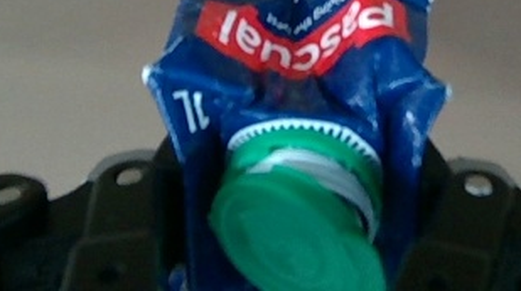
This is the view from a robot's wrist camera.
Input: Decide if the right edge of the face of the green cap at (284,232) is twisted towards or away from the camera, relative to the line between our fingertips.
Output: towards the camera
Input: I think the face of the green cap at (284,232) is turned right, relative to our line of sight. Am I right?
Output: no
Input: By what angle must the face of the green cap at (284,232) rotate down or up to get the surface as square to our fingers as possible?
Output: turn it 9° up
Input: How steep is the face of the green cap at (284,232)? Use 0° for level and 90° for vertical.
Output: 14°
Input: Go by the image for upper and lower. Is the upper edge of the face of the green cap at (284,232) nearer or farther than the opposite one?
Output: nearer
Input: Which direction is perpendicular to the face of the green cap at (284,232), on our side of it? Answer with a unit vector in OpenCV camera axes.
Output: x=-0.38, y=0.57, z=-0.72
